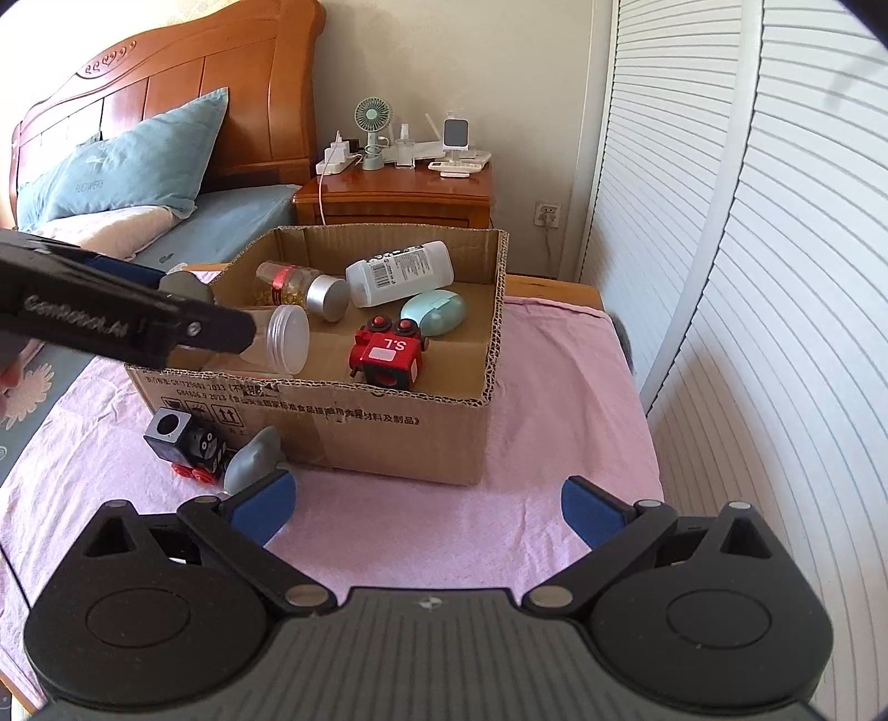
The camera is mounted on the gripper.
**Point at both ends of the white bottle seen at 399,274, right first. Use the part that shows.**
450,260 and 349,289

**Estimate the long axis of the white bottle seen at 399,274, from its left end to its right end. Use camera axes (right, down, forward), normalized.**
x=0.89, y=-0.32, z=0.33

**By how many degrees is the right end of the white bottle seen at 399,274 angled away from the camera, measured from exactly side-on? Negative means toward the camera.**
17

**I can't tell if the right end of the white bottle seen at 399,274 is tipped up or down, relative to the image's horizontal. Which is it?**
Up.

